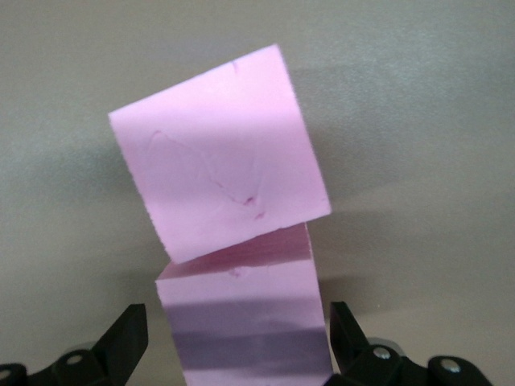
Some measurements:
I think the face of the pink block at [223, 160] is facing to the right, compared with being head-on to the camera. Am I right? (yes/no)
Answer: no
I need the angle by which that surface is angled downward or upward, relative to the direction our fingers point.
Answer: 5 degrees downward
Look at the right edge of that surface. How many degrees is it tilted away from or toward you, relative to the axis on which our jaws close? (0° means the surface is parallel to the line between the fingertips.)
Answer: 5 degrees toward me
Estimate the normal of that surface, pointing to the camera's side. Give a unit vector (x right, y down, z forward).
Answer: [-0.09, 0.20, -0.98]
